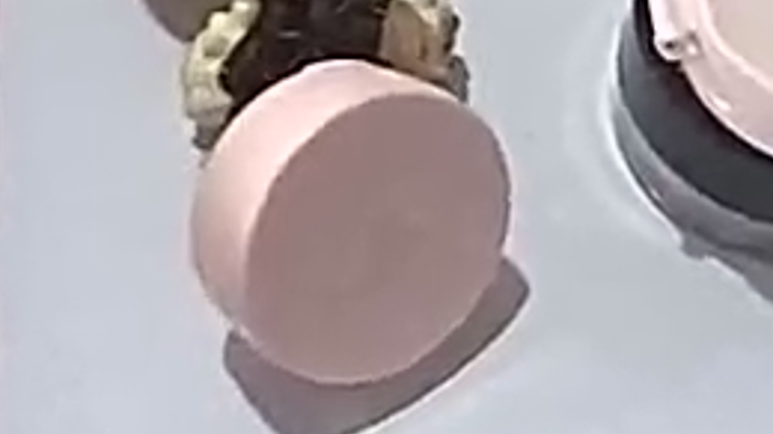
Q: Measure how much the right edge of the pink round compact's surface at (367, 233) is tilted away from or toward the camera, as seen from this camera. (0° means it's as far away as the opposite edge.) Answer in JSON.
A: {"direction": "away", "degrees": 33}
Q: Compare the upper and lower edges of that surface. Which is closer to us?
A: Upper.
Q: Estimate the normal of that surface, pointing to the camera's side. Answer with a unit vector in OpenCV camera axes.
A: x=0.51, y=0.38, z=-0.77
